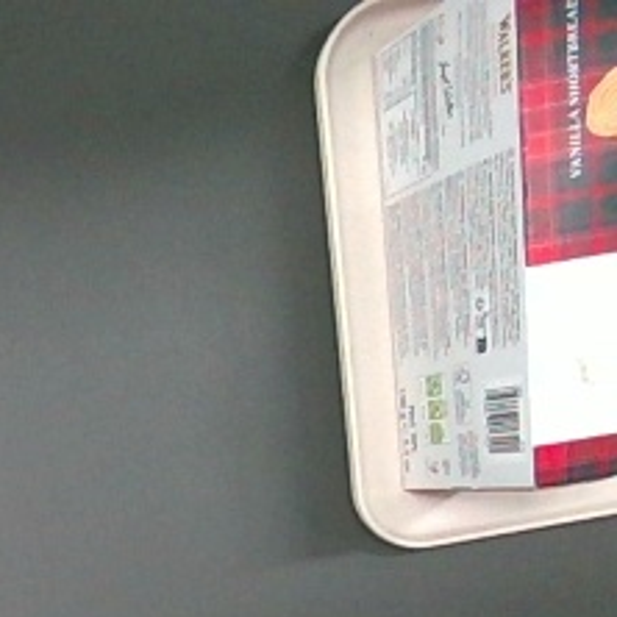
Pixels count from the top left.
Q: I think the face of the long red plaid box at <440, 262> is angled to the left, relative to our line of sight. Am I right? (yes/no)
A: yes
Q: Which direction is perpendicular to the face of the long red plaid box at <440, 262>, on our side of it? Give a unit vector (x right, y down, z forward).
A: [-0.89, 0.10, -0.45]
